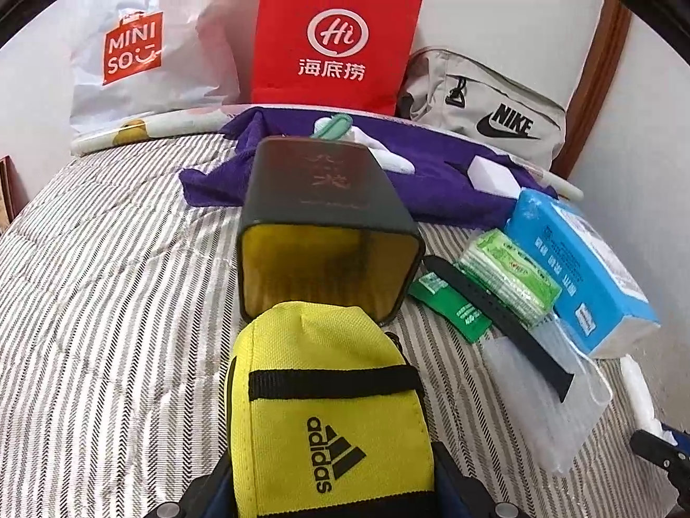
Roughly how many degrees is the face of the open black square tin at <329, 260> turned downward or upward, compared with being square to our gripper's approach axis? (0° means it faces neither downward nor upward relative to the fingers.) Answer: Downward by 42°
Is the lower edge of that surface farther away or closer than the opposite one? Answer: Farther away
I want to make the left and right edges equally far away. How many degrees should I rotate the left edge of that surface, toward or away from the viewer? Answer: Turn it away from the viewer by 8°
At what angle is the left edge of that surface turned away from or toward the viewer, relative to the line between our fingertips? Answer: Toward the viewer by 7°
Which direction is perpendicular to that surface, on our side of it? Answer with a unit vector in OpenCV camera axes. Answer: (0.14, 0.62, -0.77)
